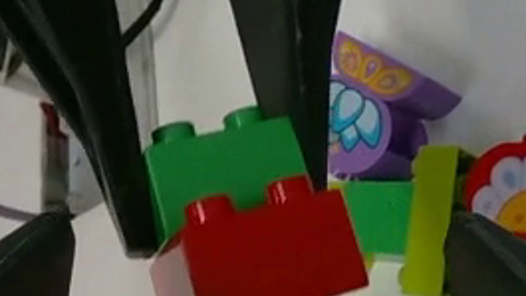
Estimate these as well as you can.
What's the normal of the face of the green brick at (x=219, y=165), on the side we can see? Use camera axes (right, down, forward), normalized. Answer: (0.18, -0.32, -0.93)
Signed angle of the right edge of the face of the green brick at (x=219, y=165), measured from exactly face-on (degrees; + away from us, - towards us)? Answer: 7
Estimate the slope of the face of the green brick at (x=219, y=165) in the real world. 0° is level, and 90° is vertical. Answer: 53°.
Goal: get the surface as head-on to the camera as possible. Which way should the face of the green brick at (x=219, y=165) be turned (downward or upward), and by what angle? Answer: Turn it down by 17°.
